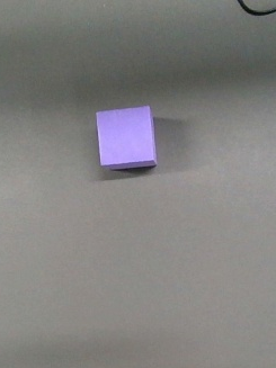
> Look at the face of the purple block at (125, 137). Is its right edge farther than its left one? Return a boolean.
false
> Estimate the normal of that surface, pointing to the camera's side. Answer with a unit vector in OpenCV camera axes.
(-0.12, -0.03, -0.99)
